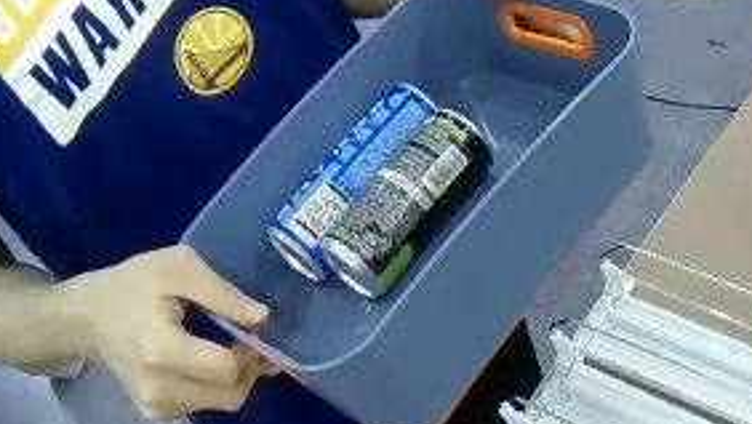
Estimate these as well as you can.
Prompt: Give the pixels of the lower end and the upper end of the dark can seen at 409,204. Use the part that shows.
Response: 348,283 and 472,126

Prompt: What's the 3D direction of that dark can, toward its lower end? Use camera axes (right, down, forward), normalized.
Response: [-0.60, 0.74, -0.30]

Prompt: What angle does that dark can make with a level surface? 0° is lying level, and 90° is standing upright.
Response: 1 deg

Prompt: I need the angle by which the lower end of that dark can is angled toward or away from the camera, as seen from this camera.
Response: 19 deg toward the camera

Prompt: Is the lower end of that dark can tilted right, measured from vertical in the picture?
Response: No

